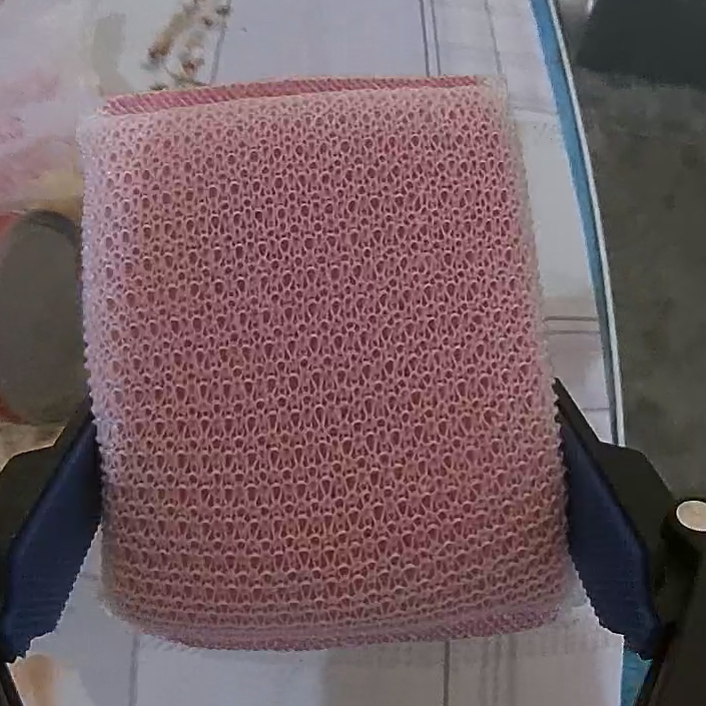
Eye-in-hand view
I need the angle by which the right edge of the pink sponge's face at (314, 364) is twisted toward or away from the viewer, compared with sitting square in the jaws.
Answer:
away from the viewer by 1°
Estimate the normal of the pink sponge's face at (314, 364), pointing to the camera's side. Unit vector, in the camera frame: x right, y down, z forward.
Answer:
x=0.05, y=-0.02, z=-1.00
